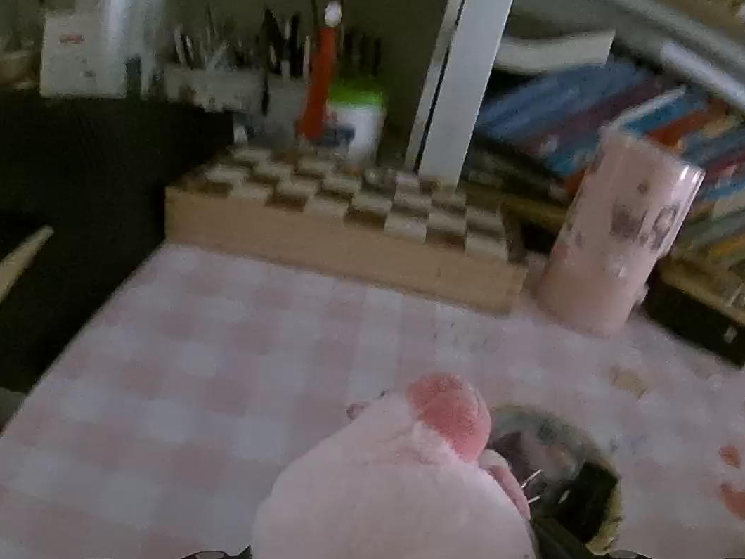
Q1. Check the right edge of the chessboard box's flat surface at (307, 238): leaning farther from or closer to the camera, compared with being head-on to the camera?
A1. closer to the camera

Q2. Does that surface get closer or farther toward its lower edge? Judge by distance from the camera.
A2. farther

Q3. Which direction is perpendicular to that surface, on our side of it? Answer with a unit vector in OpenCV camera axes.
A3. [-0.13, 0.37, -0.92]

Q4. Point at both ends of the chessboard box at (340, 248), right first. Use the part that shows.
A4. (519, 296) and (161, 211)

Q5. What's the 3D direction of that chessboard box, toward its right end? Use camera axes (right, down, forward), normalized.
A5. [0.97, 0.25, -0.03]

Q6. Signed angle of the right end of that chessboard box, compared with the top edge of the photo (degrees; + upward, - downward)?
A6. -13

